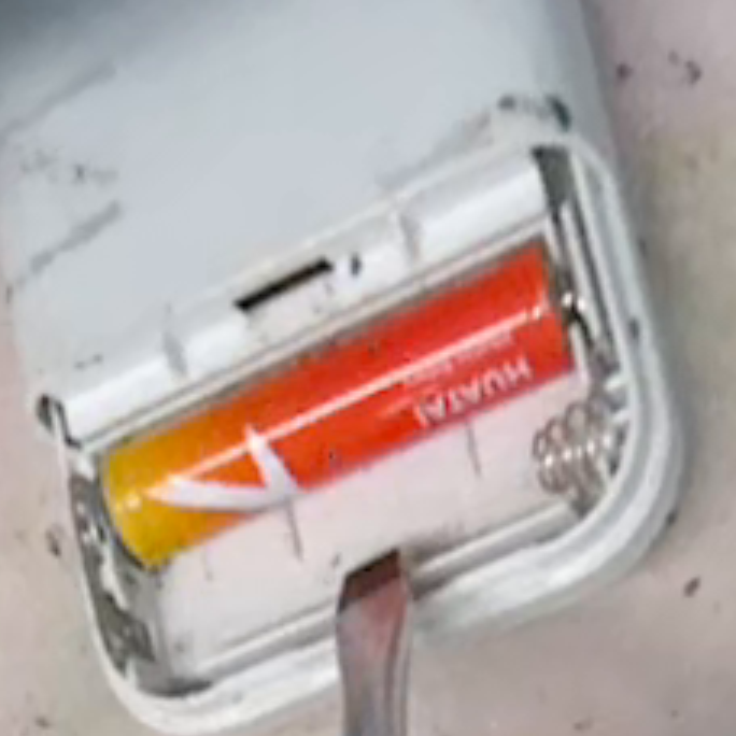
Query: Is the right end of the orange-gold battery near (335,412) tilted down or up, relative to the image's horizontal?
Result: up
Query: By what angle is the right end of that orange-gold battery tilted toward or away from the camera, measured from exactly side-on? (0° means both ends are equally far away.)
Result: 11° toward
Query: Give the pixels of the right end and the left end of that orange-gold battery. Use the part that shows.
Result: (561,295) and (116,526)
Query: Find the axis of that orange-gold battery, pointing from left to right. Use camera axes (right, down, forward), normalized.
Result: (0.89, -0.42, -0.16)
